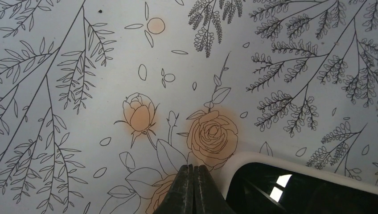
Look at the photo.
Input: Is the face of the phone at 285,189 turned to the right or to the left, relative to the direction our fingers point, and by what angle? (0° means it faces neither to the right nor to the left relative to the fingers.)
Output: 4 degrees right.
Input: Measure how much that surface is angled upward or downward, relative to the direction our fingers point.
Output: 26 degrees up.
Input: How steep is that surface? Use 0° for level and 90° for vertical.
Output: 2 degrees.
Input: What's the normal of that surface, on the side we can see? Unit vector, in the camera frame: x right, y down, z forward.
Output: [0.04, -0.02, -1.00]
